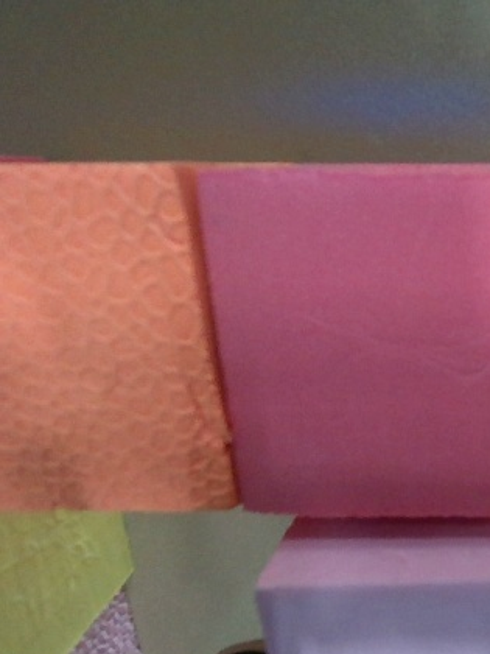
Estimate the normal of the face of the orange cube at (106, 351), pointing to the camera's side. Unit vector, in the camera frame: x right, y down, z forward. (-0.37, 0.26, -0.89)
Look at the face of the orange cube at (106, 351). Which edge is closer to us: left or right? the right edge
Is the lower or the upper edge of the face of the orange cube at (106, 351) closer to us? the upper edge
